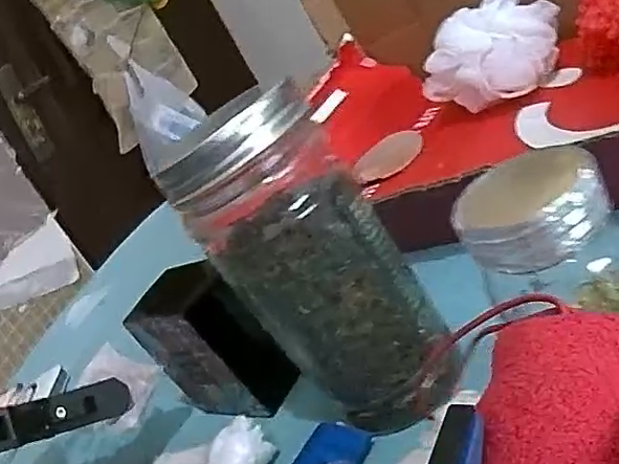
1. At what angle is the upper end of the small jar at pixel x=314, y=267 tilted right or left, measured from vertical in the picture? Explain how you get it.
Ends: upper x=207, y=118; lower x=430, y=411
Result: Left by 37°.
